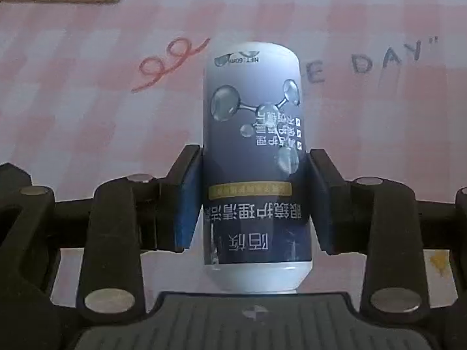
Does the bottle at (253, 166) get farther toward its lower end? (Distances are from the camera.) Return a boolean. False
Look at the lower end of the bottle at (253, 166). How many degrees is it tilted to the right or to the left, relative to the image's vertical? 1° right.
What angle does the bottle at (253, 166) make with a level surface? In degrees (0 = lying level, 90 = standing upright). 14°.
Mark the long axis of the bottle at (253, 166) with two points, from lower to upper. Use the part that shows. (255, 291) and (251, 39)
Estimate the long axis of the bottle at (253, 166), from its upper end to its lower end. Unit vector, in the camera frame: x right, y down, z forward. [0.01, 0.99, -0.16]
